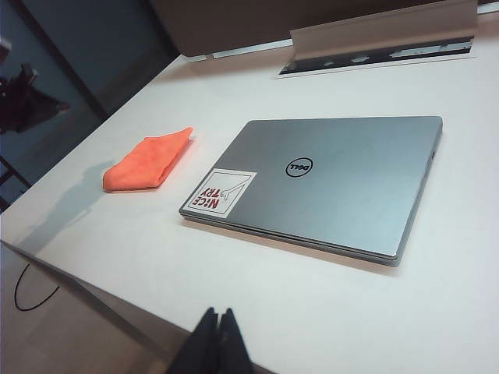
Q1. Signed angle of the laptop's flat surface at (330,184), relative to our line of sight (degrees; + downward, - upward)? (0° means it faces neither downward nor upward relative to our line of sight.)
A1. -46

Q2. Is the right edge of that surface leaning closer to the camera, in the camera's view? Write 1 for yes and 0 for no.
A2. 1

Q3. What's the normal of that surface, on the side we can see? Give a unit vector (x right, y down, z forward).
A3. x=-0.39, y=-0.69, z=-0.61

